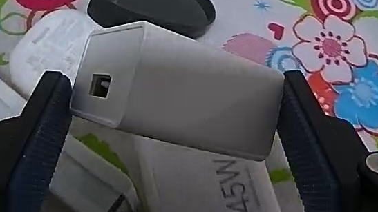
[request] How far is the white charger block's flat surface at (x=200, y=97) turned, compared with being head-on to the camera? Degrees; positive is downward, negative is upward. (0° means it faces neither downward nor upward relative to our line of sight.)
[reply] 9
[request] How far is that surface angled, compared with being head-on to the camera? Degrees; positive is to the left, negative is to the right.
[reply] -32
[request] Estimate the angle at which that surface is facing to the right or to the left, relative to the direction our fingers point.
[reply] 30° to the right
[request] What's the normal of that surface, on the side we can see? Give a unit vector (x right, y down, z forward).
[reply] x=0.50, y=0.15, z=-0.85
